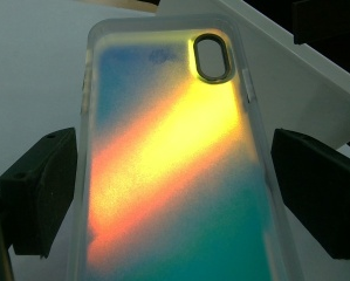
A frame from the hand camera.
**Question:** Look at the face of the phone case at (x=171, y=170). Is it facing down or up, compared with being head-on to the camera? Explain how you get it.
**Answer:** Normal (right, down, forward): (0.09, -0.46, -0.88)
Result: up

